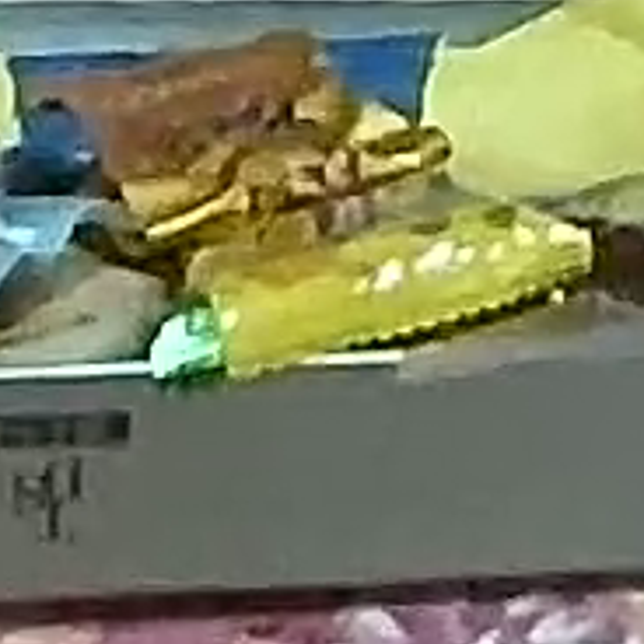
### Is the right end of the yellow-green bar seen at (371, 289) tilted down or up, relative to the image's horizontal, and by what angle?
Up by 13 degrees.

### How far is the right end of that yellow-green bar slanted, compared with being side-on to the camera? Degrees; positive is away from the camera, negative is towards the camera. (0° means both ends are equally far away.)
2

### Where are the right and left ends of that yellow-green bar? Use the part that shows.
(593, 238) and (150, 338)

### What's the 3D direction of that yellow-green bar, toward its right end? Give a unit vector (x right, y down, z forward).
(0.98, -0.22, 0.01)

